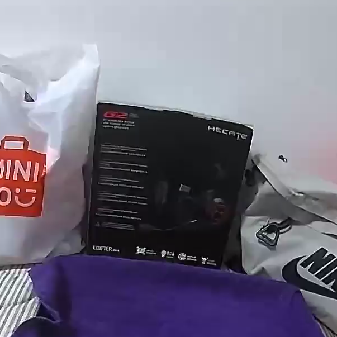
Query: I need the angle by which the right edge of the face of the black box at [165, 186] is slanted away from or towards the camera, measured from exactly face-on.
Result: 4 degrees away
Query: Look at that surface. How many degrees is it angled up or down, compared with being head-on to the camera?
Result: 13 degrees down
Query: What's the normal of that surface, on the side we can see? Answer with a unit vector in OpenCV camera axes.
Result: [0.09, 0.18, -0.98]
